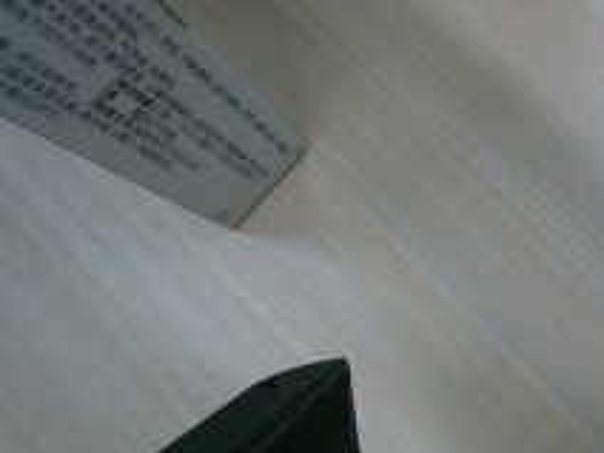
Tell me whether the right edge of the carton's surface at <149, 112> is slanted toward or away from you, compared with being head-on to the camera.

Away

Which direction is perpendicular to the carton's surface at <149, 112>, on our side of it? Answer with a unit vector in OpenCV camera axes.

x=0.69, y=0.60, z=-0.41

